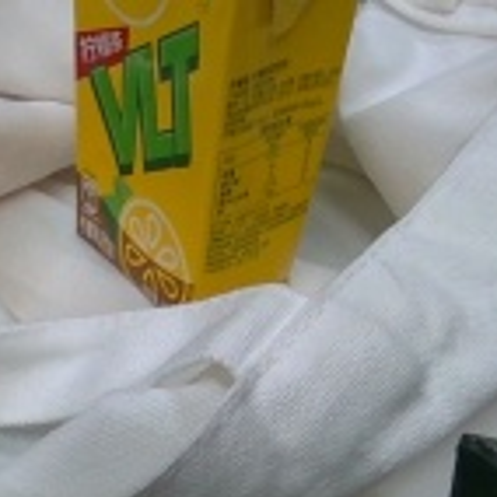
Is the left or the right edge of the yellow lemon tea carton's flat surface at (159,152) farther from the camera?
left
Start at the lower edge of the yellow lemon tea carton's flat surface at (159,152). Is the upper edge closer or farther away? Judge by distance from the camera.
closer
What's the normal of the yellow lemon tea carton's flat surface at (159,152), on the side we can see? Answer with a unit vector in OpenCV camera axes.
x=-0.75, y=0.28, z=-0.60
